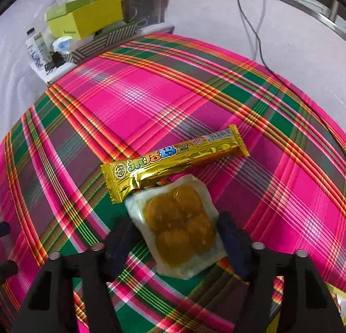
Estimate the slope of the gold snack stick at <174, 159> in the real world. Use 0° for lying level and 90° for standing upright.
2 degrees
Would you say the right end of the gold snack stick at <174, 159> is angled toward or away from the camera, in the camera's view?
away
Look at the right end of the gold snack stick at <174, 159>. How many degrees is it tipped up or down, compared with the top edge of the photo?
20 degrees up
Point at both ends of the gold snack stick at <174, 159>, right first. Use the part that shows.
<243, 136> and <106, 185>
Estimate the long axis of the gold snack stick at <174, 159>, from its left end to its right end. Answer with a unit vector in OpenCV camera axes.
[0.93, -0.34, 0.12]
